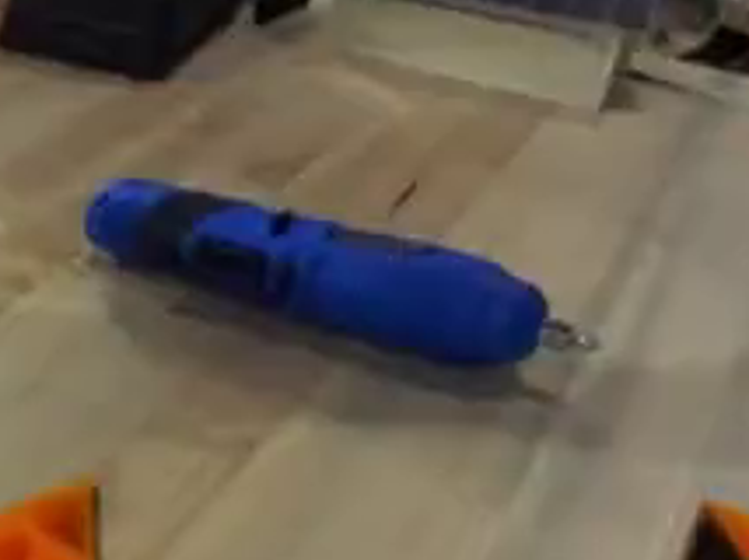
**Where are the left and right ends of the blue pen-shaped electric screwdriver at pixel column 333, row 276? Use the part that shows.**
column 87, row 210 and column 592, row 345

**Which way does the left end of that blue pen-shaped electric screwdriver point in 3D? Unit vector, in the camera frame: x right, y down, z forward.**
x=-0.94, y=-0.27, z=0.21

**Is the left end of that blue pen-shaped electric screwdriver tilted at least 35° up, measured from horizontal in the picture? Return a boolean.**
false

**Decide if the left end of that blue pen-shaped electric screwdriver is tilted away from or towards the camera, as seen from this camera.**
away

